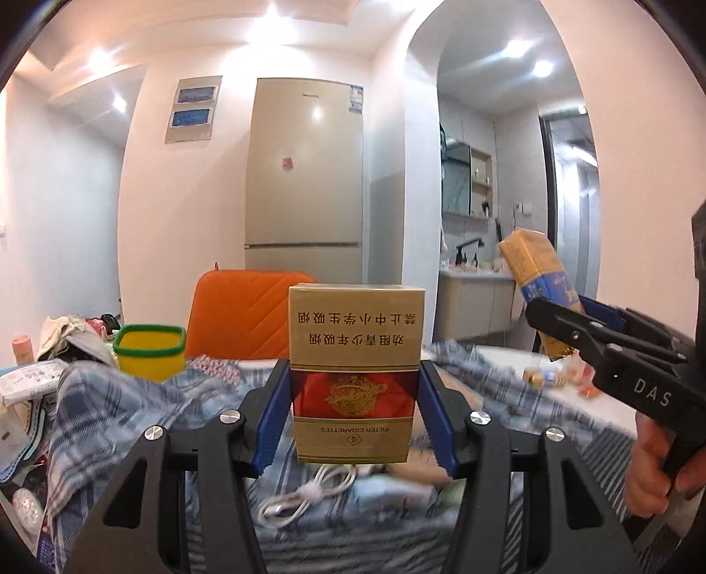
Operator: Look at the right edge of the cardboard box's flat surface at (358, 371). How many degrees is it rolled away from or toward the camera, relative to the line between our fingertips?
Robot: 1° toward
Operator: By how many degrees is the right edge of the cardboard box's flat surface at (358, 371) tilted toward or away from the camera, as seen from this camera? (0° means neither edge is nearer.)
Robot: 2° away
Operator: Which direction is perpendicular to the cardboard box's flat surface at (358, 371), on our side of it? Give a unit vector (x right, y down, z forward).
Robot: (0.00, 0.04, -1.00)
